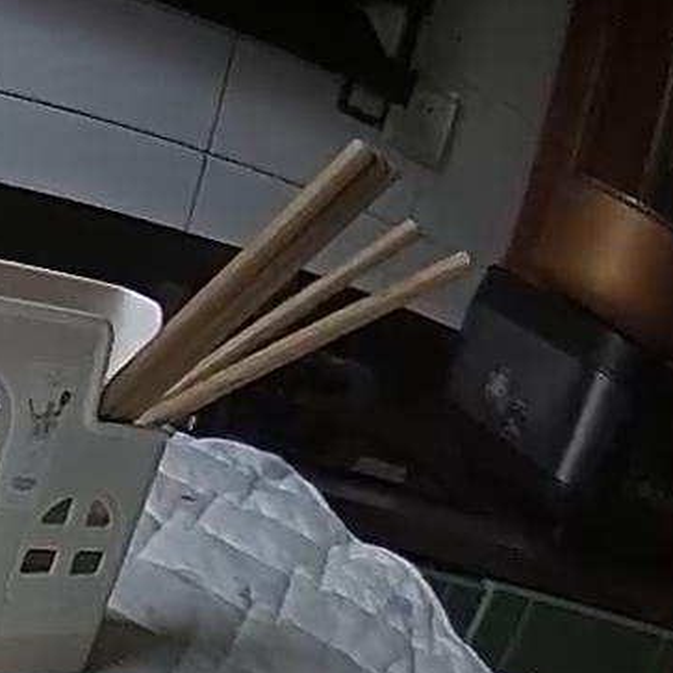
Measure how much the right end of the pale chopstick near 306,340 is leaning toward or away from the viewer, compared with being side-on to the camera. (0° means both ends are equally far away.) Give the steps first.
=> Ends: right 471,260; left 140,425
Axis, left to right (right, down, forward): [0.88, -0.46, -0.09]
Result: Toward by 6 degrees
